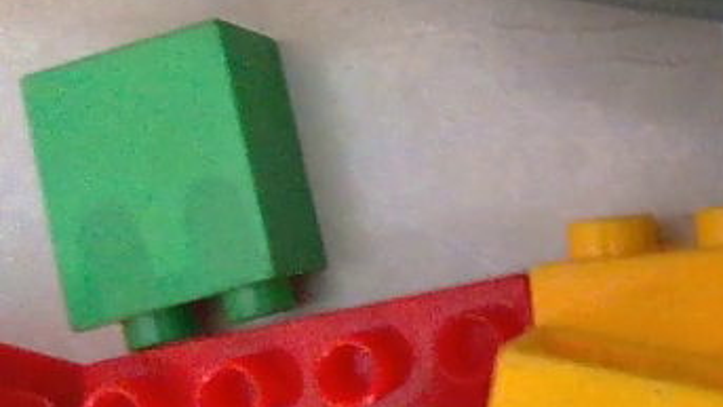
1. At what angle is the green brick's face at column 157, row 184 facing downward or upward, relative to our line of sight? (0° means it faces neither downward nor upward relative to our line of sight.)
upward by 2 deg
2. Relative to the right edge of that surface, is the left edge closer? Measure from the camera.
no
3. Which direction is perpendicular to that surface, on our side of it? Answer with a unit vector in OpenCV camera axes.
(-0.43, 0.00, -0.90)
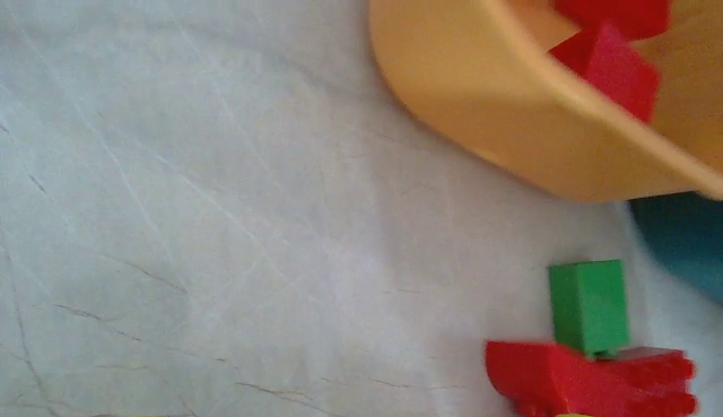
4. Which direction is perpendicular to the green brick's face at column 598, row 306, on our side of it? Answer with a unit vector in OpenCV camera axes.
(0.43, -0.18, -0.88)
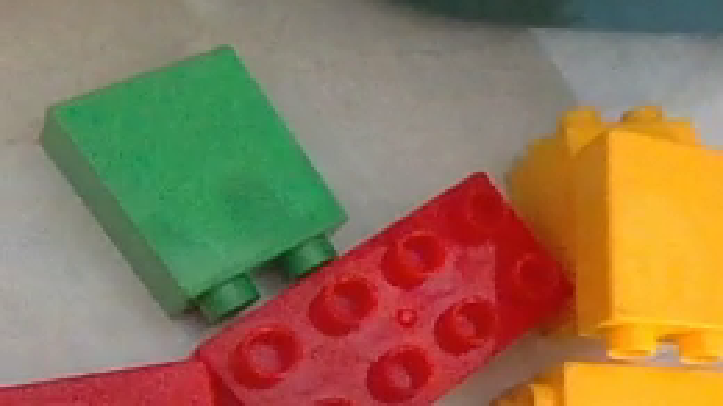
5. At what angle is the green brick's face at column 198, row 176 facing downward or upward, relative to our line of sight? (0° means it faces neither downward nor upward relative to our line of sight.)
upward by 20 deg
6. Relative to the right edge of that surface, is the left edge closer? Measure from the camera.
yes
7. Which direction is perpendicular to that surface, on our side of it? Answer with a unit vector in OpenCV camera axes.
(0.26, -0.32, -0.91)
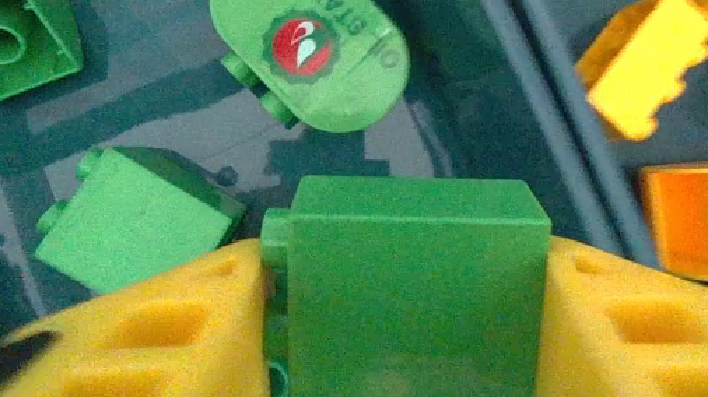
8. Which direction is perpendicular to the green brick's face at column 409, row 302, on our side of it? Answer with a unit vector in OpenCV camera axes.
(-0.03, 0.38, -0.92)
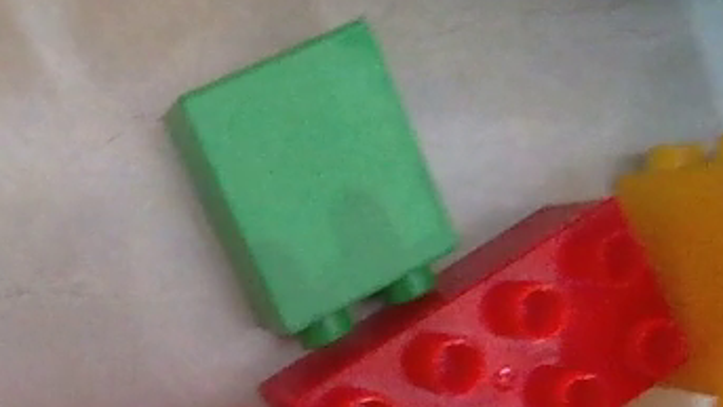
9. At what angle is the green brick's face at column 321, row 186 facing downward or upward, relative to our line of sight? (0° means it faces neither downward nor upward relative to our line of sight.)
upward by 5 deg
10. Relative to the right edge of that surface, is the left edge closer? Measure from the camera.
yes
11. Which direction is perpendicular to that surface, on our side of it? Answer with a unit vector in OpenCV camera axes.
(0.36, -0.06, -0.93)
